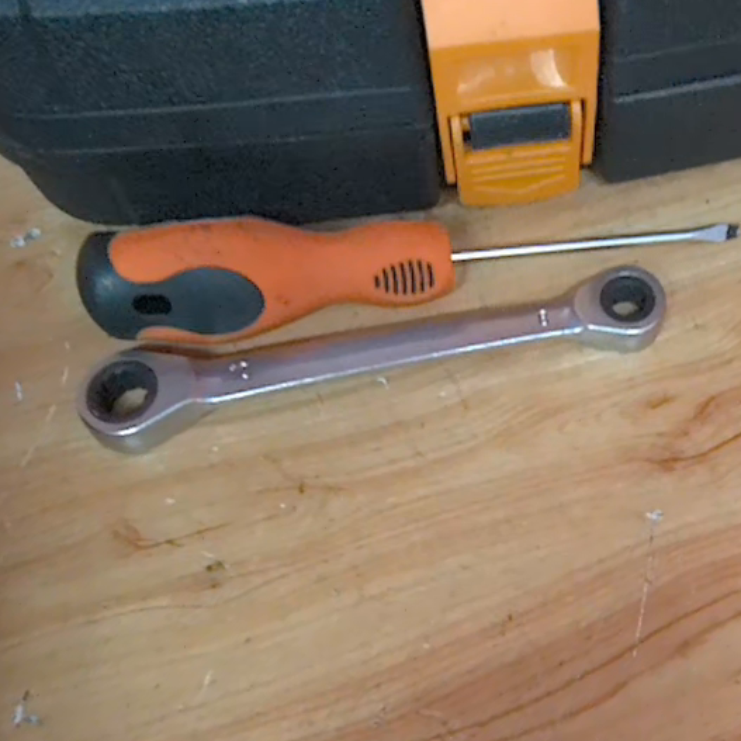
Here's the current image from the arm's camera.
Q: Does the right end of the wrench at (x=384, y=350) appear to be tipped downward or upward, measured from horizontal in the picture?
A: up
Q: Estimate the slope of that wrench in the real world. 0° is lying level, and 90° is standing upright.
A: 1 degree
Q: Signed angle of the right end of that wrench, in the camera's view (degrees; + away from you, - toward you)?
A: -2
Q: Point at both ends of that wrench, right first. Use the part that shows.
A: (x=664, y=297) and (x=78, y=407)
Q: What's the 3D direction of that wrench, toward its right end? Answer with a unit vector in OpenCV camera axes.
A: x=0.98, y=-0.20, z=-0.05
